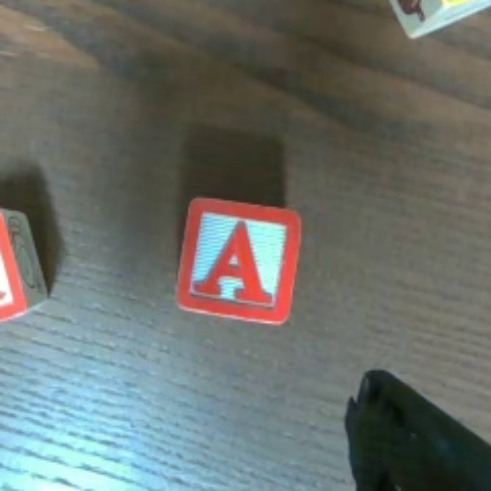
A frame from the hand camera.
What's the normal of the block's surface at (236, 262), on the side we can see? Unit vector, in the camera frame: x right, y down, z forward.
x=0.09, y=0.00, z=-1.00
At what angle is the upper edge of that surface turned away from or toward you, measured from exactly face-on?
2 deg toward.
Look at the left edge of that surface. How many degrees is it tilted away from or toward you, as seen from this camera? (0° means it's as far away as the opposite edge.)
5 deg toward.
